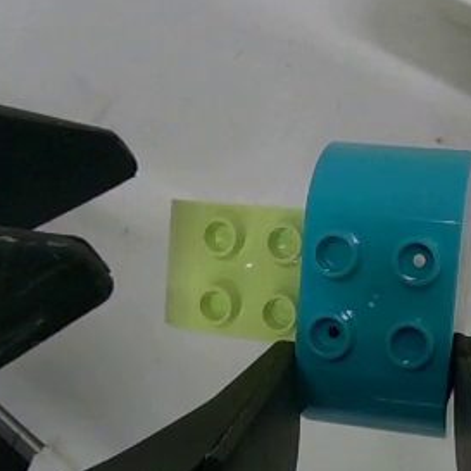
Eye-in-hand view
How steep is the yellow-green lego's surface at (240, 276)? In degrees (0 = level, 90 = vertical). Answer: 10°
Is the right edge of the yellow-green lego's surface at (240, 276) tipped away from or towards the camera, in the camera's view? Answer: Towards the camera
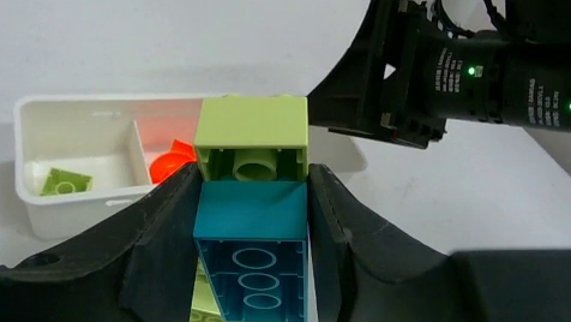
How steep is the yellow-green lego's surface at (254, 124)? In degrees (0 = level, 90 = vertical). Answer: 23°
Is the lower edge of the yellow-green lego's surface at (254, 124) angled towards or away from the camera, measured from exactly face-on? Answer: Towards the camera
